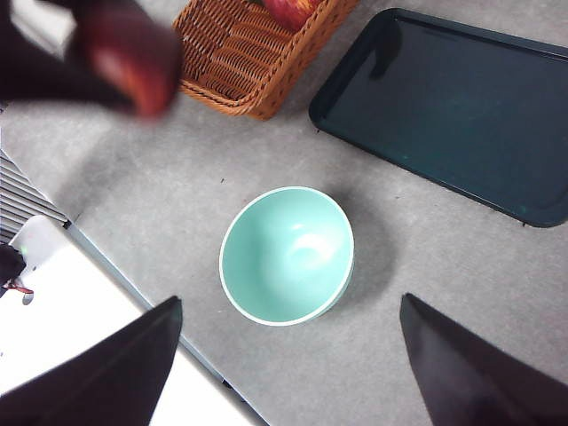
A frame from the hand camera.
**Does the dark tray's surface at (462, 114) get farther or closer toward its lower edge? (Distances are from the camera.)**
closer

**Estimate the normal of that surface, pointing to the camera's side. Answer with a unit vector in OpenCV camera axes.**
(-0.38, -0.37, -0.85)

